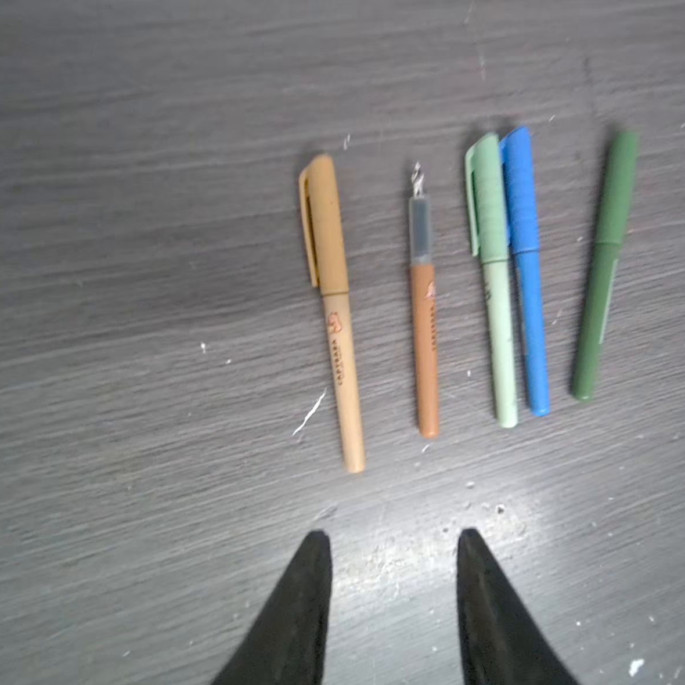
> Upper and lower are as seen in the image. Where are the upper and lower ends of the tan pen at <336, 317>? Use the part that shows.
<313, 155> and <358, 472>
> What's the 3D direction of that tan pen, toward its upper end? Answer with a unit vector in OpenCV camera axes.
[-0.15, -0.99, -0.07]
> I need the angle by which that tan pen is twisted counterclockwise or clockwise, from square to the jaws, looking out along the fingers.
counterclockwise by 9 degrees
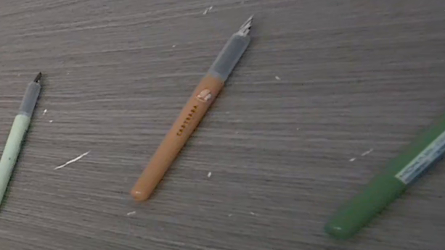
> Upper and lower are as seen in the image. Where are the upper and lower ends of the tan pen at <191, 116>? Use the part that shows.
<255, 17> and <136, 199>
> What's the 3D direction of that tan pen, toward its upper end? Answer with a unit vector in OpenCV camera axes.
[0.39, -0.77, 0.50]
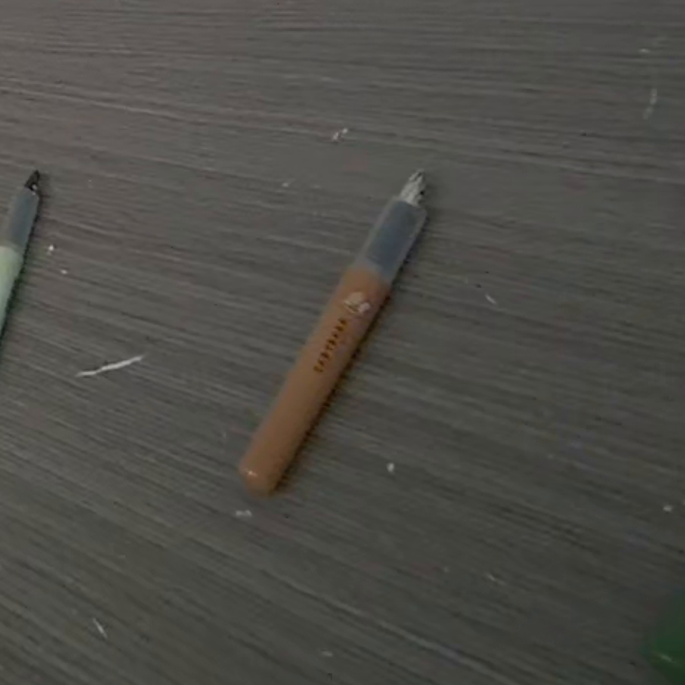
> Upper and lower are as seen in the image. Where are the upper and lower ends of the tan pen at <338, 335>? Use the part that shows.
<425, 179> and <252, 490>
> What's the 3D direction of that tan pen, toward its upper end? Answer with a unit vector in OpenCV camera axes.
[0.44, -0.79, 0.43]
